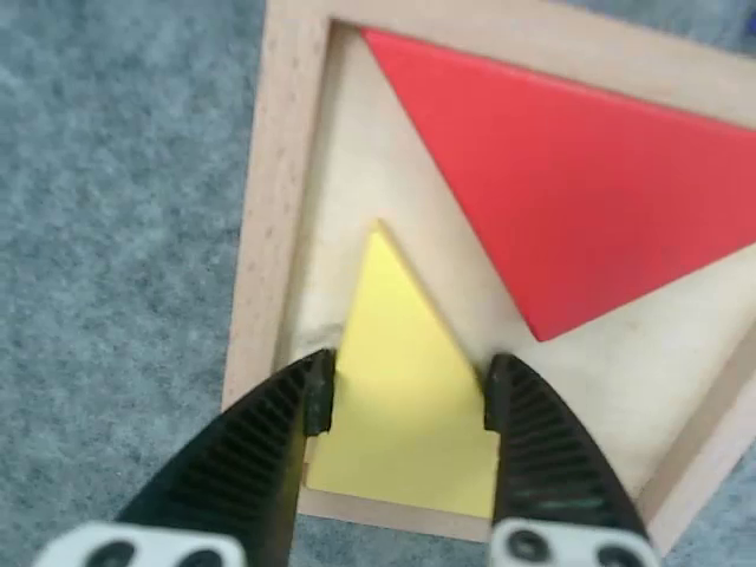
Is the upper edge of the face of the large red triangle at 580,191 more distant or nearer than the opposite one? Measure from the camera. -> nearer
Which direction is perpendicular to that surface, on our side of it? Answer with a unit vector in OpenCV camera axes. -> [-0.07, 0.44, -0.89]
